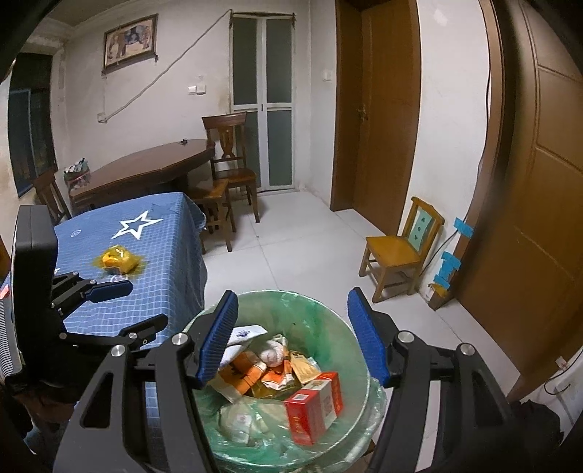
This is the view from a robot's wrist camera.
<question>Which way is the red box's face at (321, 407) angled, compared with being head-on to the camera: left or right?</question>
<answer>right</answer>
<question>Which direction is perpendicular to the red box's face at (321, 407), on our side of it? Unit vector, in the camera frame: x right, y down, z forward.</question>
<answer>(0.85, -0.28, -0.45)</answer>
